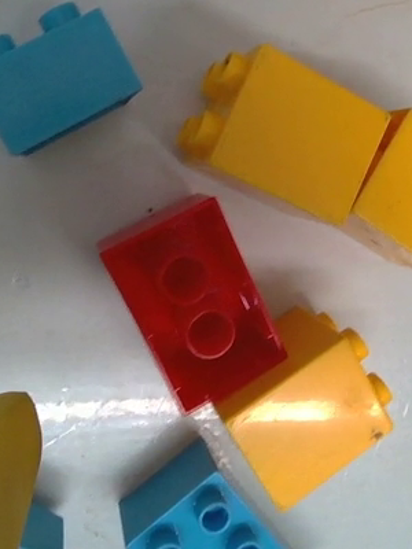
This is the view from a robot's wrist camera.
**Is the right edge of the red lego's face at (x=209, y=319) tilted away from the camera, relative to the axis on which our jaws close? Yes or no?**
Yes.

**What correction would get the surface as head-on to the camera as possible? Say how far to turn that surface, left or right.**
Turn it left by 17 degrees.

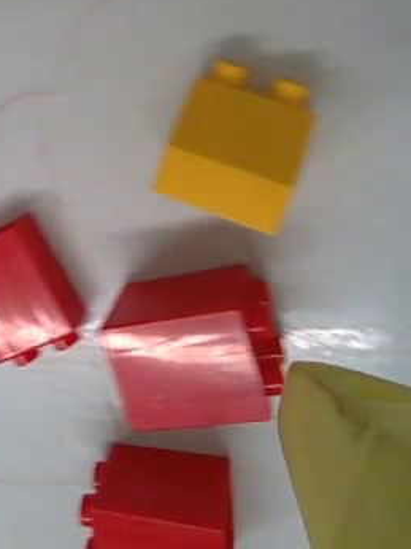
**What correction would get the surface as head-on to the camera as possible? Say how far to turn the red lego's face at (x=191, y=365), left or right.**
Turn it right by 8 degrees.

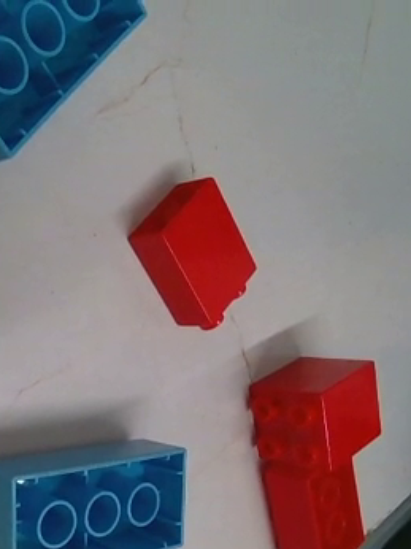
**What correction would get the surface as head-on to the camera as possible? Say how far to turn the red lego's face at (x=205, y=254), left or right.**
Turn it left by 49 degrees.

